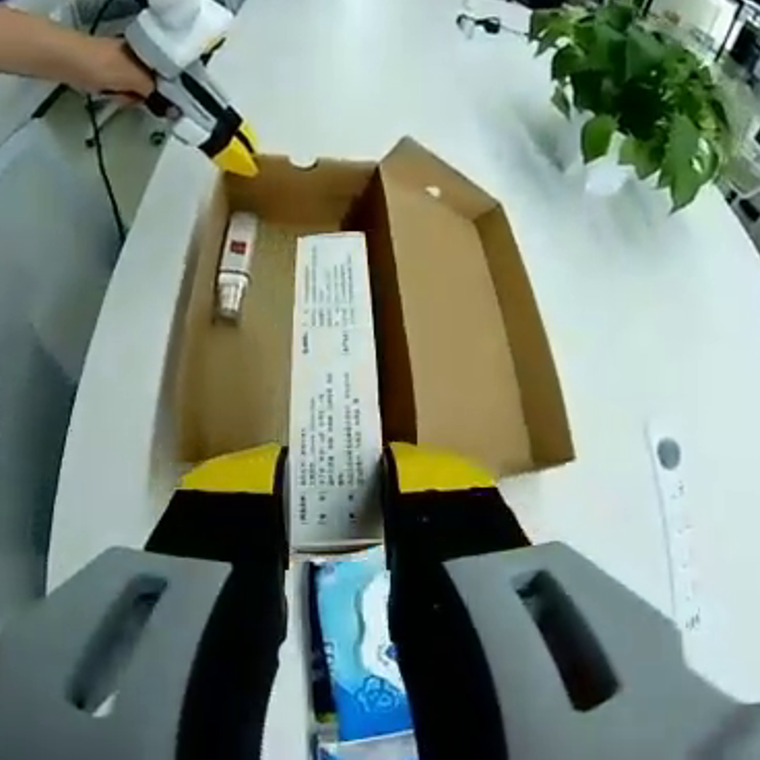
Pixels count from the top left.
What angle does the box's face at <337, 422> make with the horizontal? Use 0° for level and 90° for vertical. 11 degrees
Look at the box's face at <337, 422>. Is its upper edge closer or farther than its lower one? Farther
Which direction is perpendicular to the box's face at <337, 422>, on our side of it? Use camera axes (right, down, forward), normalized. x=0.02, y=-0.41, z=-0.91
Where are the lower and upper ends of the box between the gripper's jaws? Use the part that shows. <331, 557> and <338, 231>
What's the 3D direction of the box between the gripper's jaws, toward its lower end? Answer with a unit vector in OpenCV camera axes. x=0.03, y=0.92, z=-0.40
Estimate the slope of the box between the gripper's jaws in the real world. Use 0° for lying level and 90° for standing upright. 0 degrees
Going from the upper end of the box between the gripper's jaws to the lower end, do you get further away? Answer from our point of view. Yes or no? No
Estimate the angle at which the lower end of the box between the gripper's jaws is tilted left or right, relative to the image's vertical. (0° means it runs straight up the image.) Left by 1 degree
